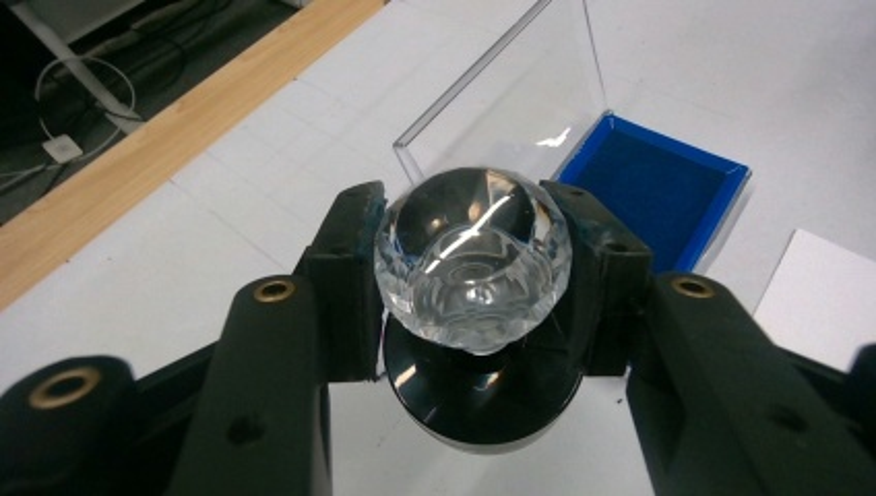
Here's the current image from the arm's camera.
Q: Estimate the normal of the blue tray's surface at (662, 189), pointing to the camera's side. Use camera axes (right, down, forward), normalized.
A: (-0.12, -0.51, -0.85)
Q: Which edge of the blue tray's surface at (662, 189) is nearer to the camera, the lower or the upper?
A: The lower edge.
